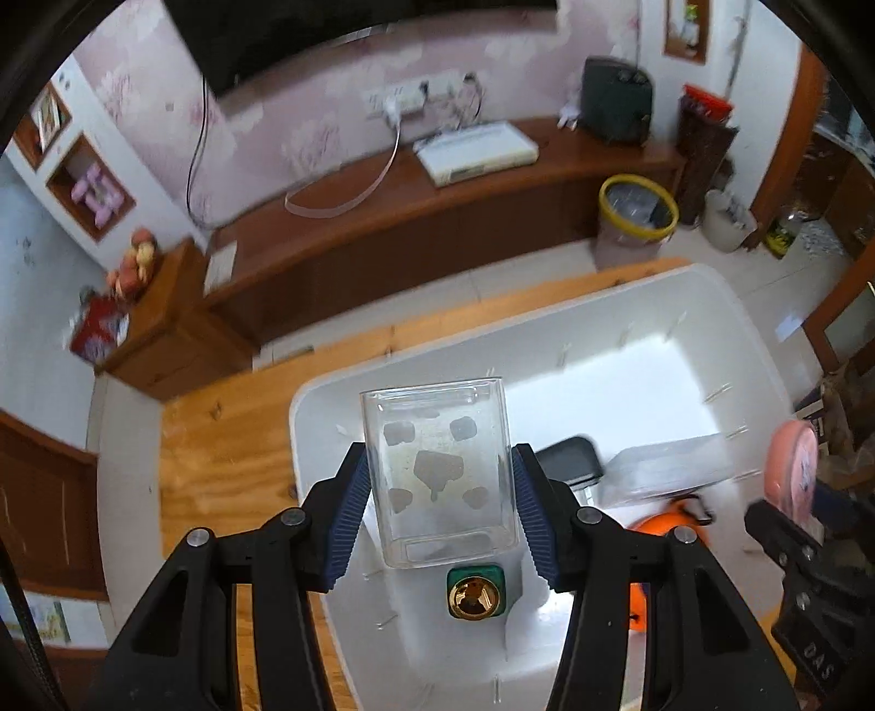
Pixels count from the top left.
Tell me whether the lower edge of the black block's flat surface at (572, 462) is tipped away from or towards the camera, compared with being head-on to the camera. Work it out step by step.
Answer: Normal (right, down, forward): x=-0.20, y=-0.48, z=-0.86
Result: towards
